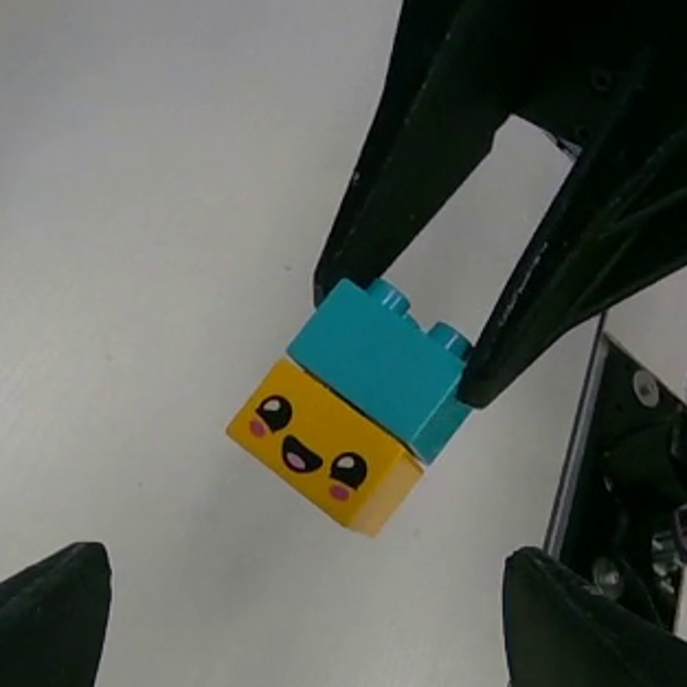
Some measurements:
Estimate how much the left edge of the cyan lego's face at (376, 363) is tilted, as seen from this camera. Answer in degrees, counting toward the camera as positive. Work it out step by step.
Normal (right, down, forward): x=-0.17, y=-0.30, z=-0.94
Result: -8
